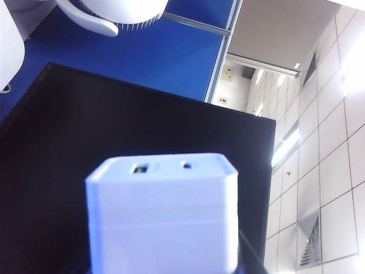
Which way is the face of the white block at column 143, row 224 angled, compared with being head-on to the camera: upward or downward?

Down.

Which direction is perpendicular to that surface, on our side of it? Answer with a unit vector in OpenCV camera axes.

(0.10, 0.10, -0.99)

